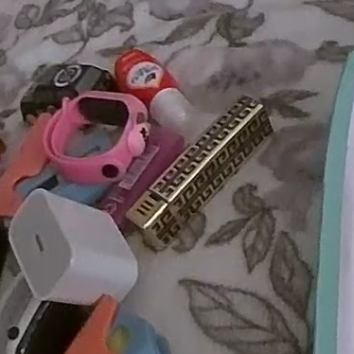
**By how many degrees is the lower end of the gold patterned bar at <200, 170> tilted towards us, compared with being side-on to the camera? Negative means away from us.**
16

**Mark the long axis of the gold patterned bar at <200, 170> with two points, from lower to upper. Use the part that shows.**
<139, 237> and <265, 104>

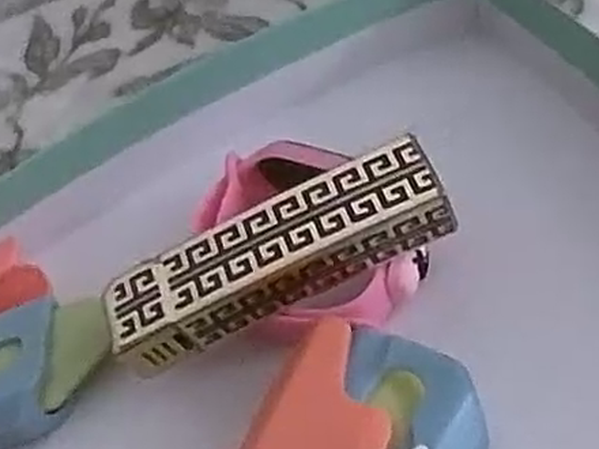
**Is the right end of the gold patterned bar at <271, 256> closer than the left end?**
yes

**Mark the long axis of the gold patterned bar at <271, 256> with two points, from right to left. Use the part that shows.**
<440, 180> and <106, 341>

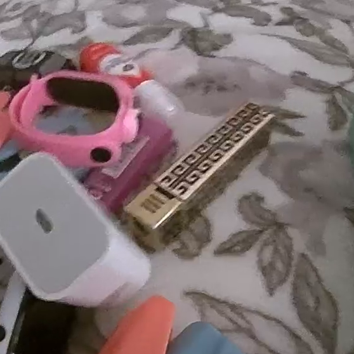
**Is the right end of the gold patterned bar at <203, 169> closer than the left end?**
no

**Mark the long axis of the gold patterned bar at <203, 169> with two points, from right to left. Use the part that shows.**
<270, 109> and <137, 232>

